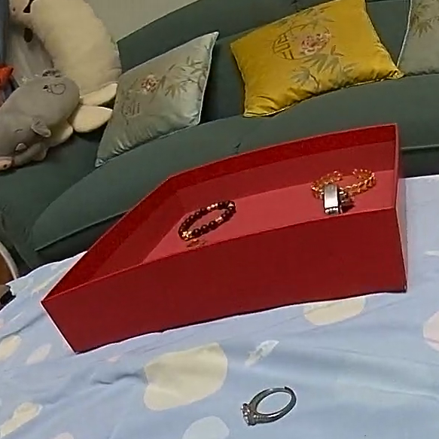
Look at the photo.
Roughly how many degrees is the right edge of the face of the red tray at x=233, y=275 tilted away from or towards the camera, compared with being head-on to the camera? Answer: 18 deg towards the camera
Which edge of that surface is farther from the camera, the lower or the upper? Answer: the lower edge
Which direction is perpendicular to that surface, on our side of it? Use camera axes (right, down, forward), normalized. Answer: [-0.29, 0.42, -0.86]
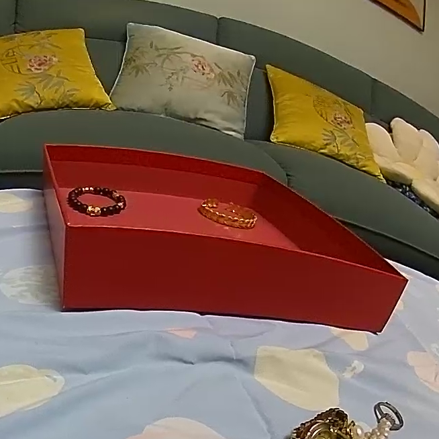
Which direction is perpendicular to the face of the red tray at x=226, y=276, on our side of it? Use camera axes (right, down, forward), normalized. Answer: [0.37, 0.39, -0.84]
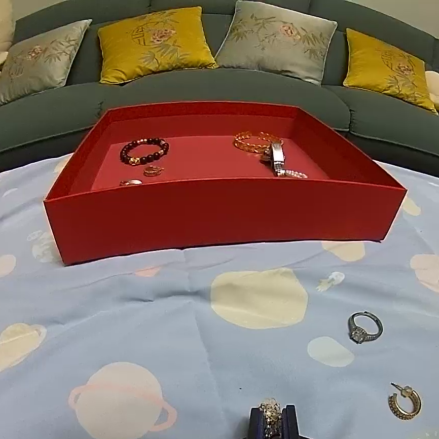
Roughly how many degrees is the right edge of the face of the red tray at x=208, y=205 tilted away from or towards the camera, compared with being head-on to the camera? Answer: 9 deg away from the camera
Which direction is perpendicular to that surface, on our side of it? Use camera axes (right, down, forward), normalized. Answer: [0.15, 0.56, -0.81]
